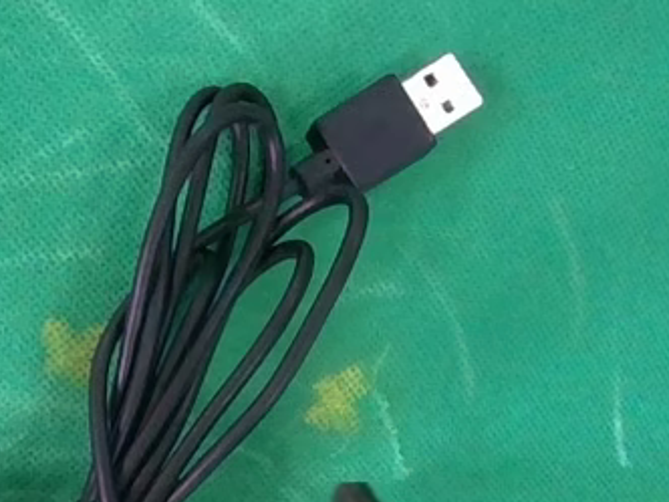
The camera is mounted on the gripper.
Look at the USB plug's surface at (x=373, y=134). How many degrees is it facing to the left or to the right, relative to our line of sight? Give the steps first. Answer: Normal (right, down, forward): [0.36, -0.01, -0.93]
Result: 23° to the right
